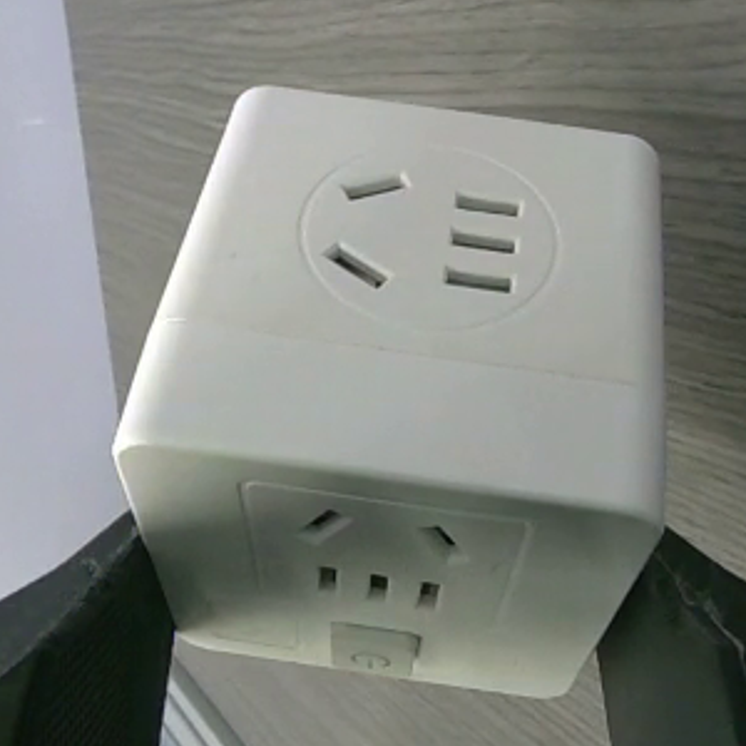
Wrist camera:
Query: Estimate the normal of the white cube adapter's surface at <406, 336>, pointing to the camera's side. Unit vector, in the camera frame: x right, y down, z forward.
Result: x=0.02, y=-0.57, z=-0.82
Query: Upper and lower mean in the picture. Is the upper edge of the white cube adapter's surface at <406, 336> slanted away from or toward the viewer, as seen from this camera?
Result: away
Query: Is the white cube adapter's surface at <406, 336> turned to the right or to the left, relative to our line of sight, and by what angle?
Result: right by 3 degrees
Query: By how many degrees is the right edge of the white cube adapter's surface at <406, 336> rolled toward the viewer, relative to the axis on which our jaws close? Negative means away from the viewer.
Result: -2
